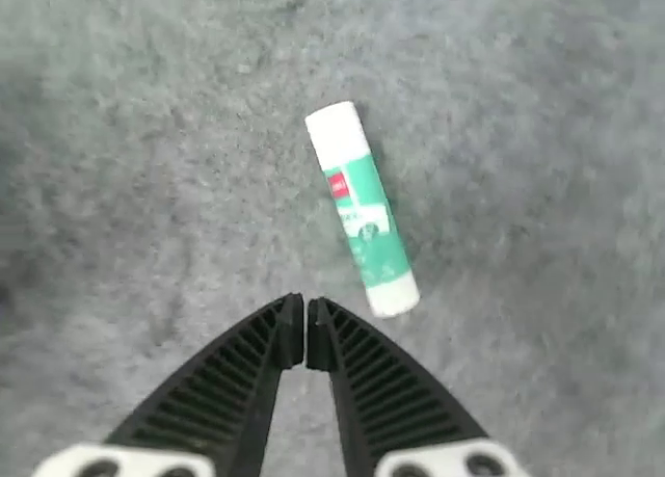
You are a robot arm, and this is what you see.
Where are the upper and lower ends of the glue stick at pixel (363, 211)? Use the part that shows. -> (325, 107) and (401, 313)
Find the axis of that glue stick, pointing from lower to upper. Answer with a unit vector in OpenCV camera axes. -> (-0.35, -0.93, -0.08)
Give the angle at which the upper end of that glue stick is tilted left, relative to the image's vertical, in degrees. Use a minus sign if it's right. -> 20
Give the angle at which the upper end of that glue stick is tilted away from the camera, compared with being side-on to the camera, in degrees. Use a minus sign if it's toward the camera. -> -3
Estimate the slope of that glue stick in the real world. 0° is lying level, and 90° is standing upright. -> 0 degrees
